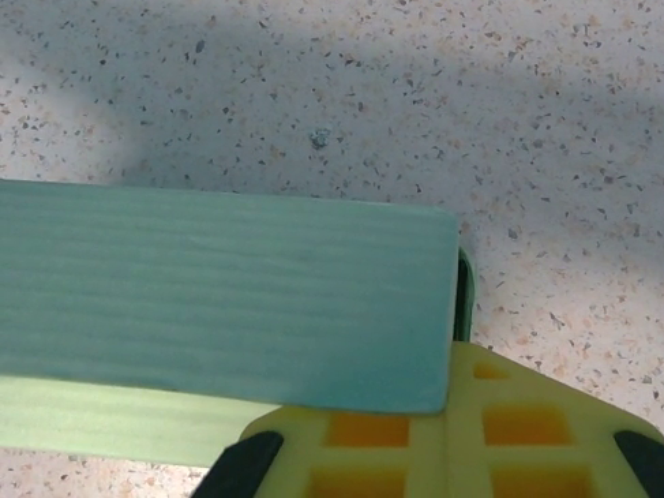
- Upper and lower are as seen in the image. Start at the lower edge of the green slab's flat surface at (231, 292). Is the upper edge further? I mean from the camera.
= Yep
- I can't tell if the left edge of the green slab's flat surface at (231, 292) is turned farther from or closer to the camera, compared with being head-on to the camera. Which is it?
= Farther from the camera
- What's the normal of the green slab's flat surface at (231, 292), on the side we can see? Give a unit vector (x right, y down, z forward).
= x=-0.14, y=-0.58, z=-0.80
